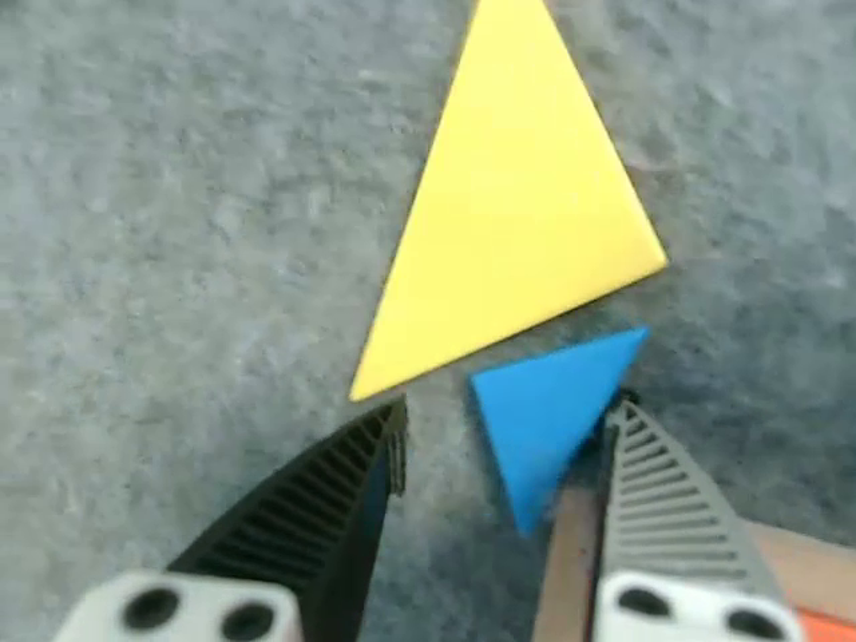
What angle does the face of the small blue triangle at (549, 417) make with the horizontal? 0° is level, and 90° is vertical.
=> 1°.
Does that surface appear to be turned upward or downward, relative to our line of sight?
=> Down.
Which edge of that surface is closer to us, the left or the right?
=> Right.
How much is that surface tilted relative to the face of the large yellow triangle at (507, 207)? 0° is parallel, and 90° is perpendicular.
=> 1°.
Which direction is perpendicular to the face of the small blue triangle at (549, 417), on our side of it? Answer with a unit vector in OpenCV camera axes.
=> x=-0.33, y=0.08, z=-0.94
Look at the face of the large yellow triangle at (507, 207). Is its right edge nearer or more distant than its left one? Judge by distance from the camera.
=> Nearer.
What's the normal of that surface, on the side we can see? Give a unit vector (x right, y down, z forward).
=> x=-0.34, y=0.07, z=-0.94
